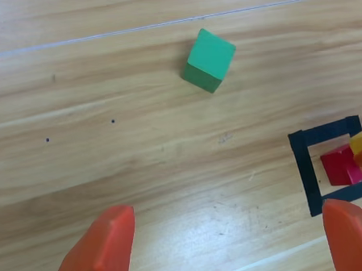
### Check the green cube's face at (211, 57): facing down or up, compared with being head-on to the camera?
up

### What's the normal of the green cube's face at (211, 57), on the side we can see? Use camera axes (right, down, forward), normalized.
[0.12, -0.20, -0.97]

